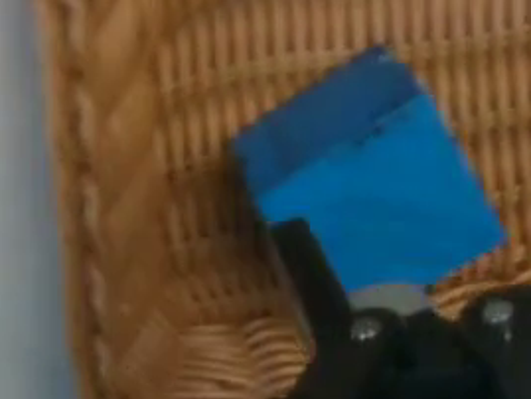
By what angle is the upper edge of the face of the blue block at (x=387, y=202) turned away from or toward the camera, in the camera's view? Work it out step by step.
Normal (right, down, forward): [0.17, 0.28, -0.95]
Result: 17 degrees toward
